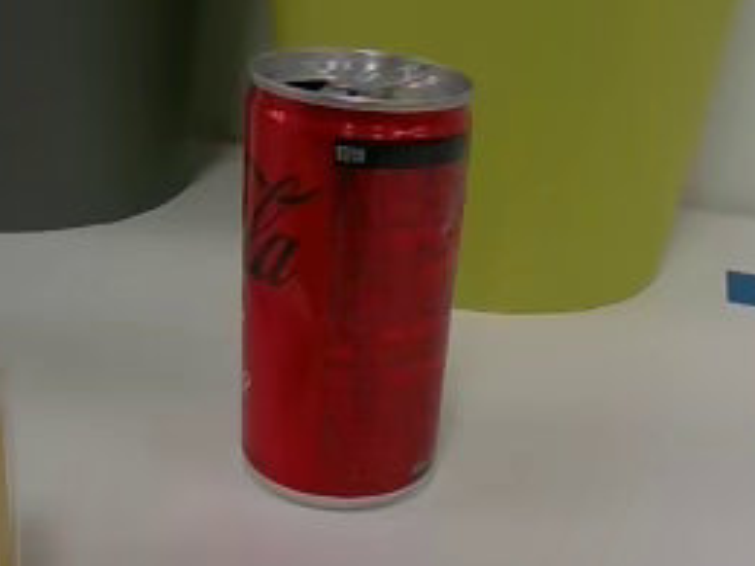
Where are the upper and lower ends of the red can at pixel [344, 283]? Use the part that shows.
[353, 51] and [335, 503]
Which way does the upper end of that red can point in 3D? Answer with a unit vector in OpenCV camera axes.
[0.06, -0.92, -0.40]
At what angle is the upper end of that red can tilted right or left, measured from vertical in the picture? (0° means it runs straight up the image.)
Right by 2 degrees.
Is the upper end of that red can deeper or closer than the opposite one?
Closer.
